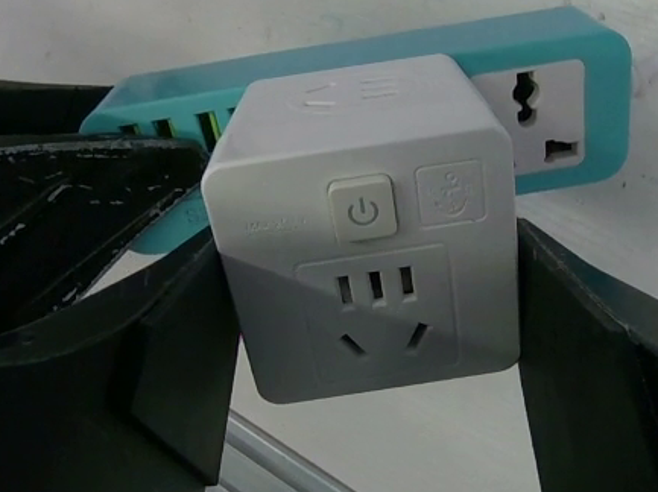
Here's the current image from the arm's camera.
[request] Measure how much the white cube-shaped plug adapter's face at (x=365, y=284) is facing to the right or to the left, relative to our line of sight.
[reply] 0 degrees
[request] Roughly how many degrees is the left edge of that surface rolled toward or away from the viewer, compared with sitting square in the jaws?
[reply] 2 degrees toward
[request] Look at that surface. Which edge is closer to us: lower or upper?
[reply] upper
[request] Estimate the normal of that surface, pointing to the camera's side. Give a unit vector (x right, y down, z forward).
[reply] [-0.05, 0.43, -0.90]
